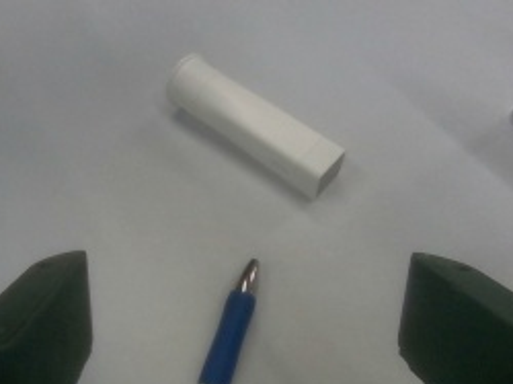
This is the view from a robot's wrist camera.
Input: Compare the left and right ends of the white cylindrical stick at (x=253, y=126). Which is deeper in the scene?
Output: Left
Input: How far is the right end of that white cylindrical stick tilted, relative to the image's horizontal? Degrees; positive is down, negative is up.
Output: 33
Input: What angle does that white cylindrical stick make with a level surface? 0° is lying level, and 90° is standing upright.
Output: 2°
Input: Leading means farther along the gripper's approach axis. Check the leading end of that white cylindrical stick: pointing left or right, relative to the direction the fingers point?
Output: Left
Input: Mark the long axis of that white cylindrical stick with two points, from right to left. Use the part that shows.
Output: (x=332, y=179) and (x=172, y=73)
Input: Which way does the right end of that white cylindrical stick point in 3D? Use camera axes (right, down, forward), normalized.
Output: [0.77, 0.55, -0.31]
